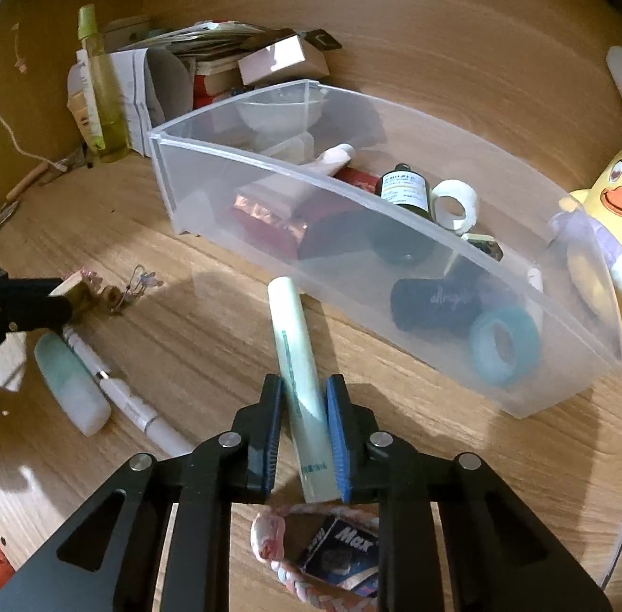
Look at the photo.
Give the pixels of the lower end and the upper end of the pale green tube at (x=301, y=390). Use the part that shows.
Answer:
(x=323, y=501) and (x=280, y=277)
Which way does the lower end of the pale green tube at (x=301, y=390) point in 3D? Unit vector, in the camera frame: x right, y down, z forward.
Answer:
(0.19, 0.78, -0.59)
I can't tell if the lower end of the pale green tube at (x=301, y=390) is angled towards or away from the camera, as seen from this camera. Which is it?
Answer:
Towards.
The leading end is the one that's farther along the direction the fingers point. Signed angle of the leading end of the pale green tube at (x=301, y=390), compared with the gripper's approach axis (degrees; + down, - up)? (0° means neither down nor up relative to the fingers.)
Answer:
-39
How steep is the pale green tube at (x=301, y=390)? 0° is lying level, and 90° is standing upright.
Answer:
2 degrees.
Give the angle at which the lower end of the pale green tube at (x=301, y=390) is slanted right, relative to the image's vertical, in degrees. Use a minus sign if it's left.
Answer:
11
